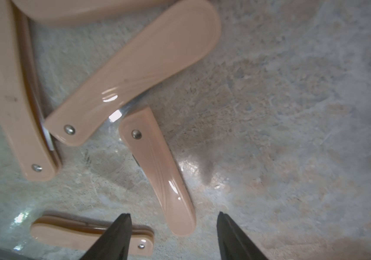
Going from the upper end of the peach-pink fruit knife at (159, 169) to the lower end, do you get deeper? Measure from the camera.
Yes

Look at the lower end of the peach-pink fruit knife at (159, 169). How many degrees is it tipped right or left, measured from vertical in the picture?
25 degrees right

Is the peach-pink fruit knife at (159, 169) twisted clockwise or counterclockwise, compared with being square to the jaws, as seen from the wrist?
Counterclockwise

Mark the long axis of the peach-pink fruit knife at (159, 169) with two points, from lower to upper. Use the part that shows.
(189, 234) and (132, 112)

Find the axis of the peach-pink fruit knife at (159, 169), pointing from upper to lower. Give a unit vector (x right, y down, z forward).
x=0.32, y=0.88, z=0.36

